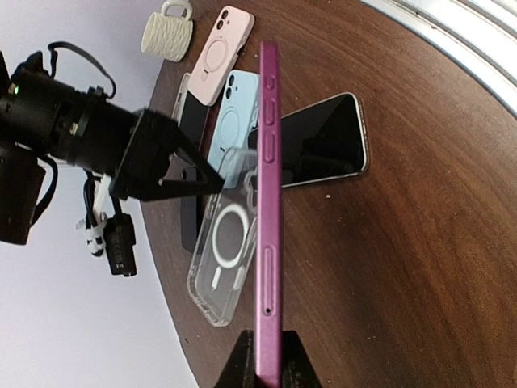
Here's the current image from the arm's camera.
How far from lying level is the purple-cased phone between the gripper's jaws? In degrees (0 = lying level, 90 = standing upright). 12 degrees
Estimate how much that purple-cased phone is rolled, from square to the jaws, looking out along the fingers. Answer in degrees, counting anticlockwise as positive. 0
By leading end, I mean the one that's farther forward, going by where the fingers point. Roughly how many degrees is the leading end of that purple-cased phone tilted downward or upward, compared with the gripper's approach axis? upward by 49 degrees
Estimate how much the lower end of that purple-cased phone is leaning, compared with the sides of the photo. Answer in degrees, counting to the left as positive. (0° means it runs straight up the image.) 0
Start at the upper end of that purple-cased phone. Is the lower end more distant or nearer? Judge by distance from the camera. nearer
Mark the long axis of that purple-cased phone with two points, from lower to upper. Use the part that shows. (269,387) and (269,42)
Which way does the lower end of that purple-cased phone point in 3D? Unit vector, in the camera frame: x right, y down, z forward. (-0.01, 0.95, -0.31)
